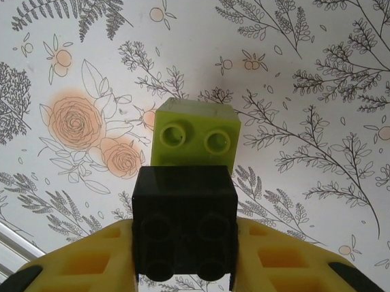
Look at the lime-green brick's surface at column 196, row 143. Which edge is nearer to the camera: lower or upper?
the upper edge
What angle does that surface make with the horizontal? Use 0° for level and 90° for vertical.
3 degrees
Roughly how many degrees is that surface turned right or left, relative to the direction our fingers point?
left by 5 degrees
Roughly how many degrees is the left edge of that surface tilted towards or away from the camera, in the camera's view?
away from the camera by 2 degrees
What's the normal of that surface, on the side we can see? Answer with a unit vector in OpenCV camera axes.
(-0.04, 0.37, -0.93)
